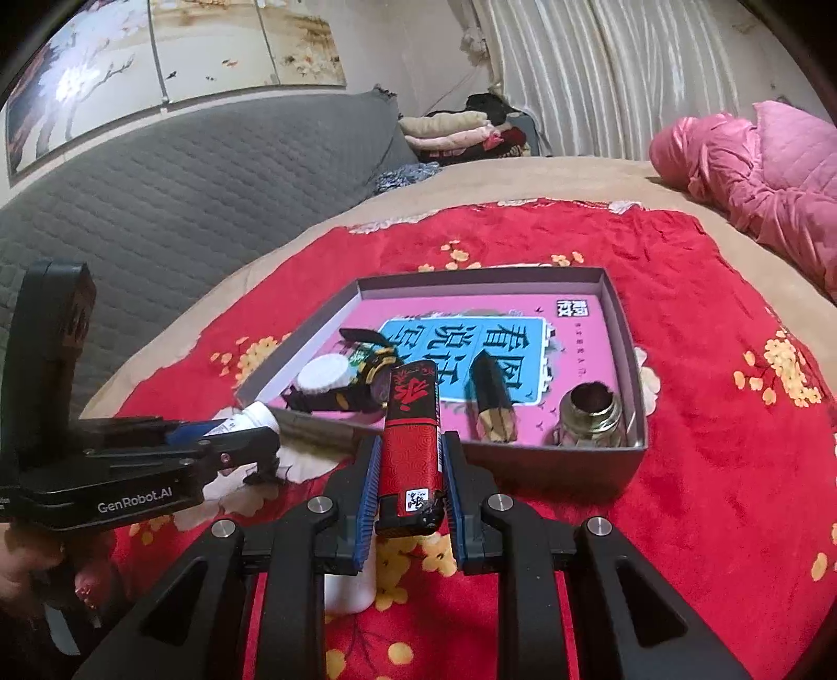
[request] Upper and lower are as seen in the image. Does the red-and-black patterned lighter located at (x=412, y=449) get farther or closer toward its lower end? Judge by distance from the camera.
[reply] Closer
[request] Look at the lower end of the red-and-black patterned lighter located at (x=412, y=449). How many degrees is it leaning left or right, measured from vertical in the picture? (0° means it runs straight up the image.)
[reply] 2 degrees left
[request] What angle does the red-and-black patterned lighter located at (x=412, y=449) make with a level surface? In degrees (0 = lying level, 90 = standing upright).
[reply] 2 degrees
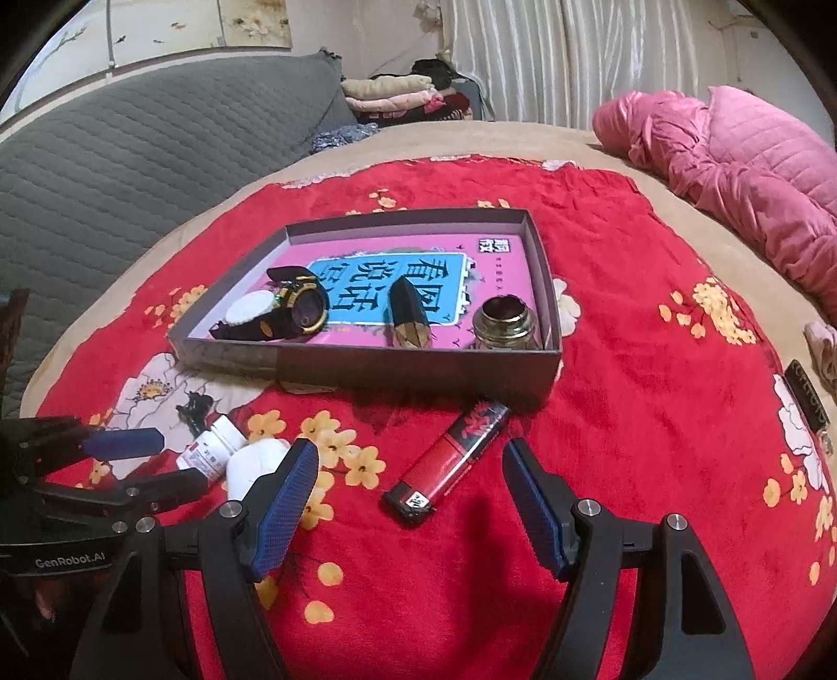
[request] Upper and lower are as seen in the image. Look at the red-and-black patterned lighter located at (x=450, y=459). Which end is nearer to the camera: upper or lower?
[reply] The lower end
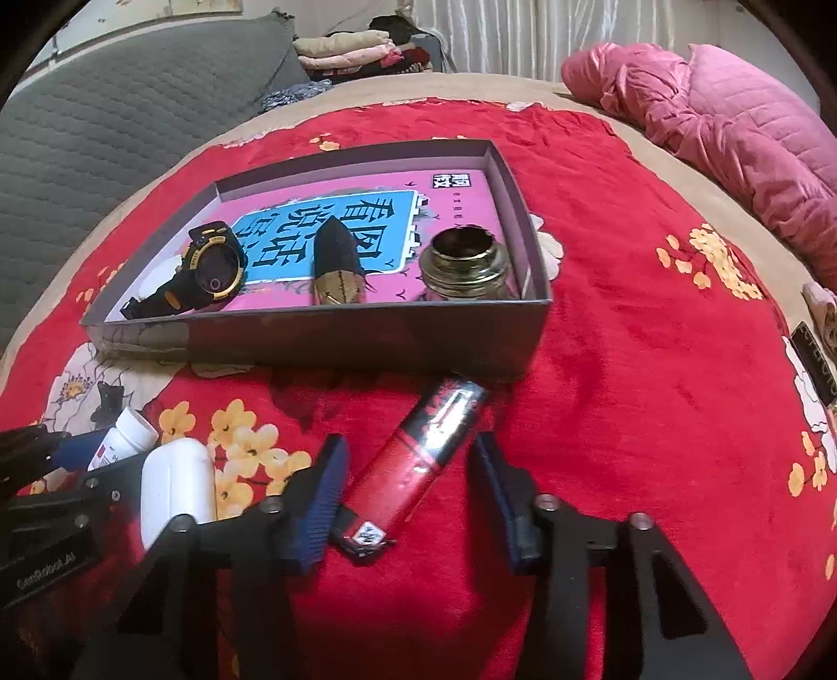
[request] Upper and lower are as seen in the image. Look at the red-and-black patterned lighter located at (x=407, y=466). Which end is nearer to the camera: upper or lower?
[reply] The lower end
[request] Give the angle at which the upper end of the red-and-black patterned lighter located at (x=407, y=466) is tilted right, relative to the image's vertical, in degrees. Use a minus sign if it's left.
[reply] 34
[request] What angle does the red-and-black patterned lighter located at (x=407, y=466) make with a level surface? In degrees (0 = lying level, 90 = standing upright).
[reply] 1 degree
